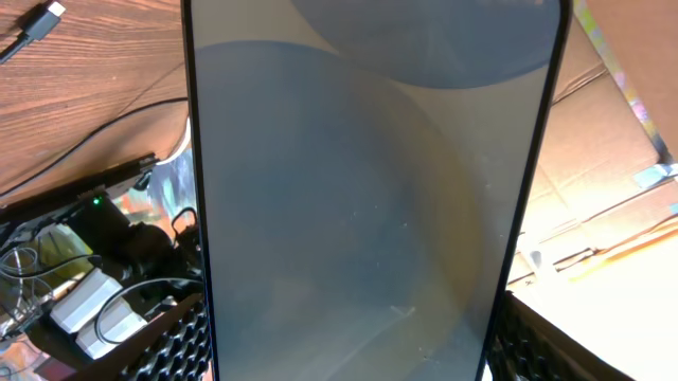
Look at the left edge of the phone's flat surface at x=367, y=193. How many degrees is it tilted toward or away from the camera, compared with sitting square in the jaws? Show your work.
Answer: Normal (right, down, forward): x=-0.09, y=0.30, z=-0.95
Line between the fingertips: x=1.00, y=0.01, z=0.00
Result: Away from the camera by 5°.
